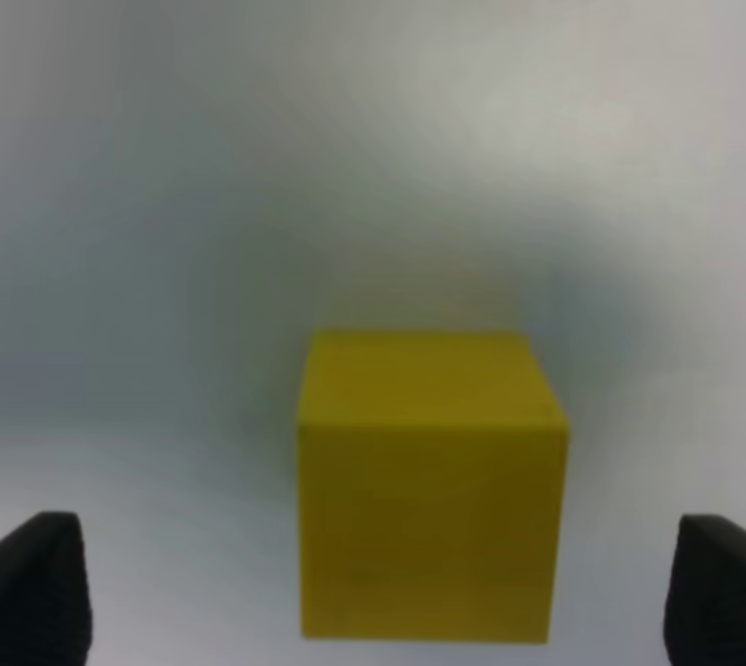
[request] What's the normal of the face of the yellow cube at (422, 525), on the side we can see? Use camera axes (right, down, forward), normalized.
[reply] [0.04, 0.31, -0.95]
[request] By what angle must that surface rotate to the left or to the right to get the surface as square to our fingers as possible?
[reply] Turn it left by 1°
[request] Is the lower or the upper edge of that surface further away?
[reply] Lower
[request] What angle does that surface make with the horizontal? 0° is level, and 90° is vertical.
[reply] 5°
